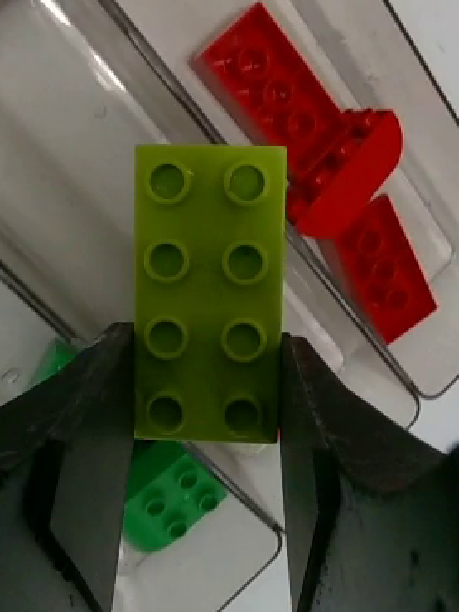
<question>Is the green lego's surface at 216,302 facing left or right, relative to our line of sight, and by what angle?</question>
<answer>left by 2°</answer>
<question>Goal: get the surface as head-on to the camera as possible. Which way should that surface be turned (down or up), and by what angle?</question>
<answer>turn it up by 5°</answer>
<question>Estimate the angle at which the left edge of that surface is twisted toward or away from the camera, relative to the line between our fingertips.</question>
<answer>0°</answer>
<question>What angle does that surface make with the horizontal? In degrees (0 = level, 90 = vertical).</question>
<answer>23°</answer>
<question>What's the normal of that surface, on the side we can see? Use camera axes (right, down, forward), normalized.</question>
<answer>(-0.02, 0.09, -1.00)</answer>
